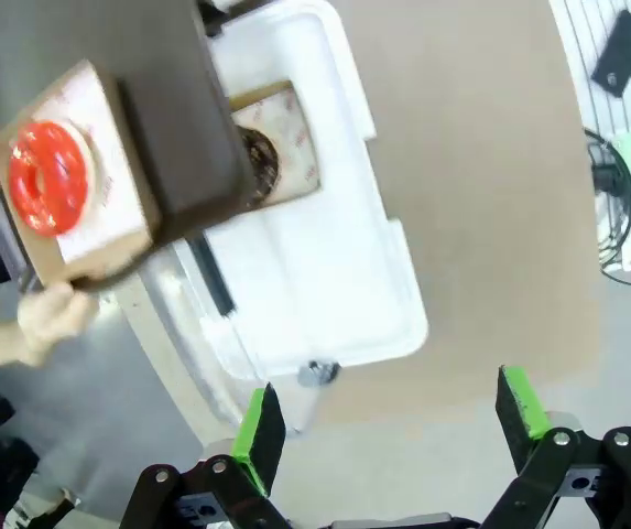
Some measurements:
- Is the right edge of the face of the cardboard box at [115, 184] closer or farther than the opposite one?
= closer
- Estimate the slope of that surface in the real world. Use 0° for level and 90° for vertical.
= 5 deg
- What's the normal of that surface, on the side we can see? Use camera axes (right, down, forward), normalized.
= (-0.10, 0.35, -0.93)
